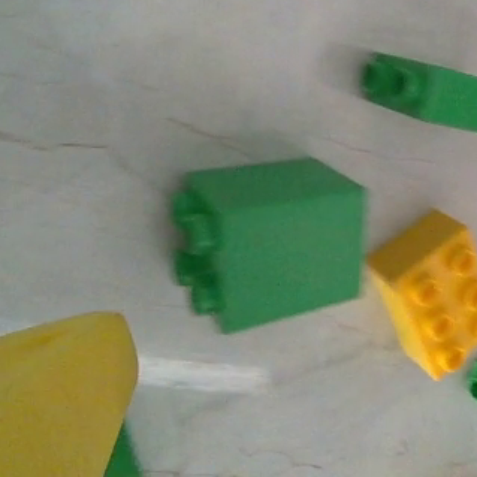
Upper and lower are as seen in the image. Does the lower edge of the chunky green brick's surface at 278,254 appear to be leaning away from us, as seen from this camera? yes
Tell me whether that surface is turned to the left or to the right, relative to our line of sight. to the right
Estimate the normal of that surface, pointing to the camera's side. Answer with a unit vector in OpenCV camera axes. x=0.33, y=0.36, z=-0.87
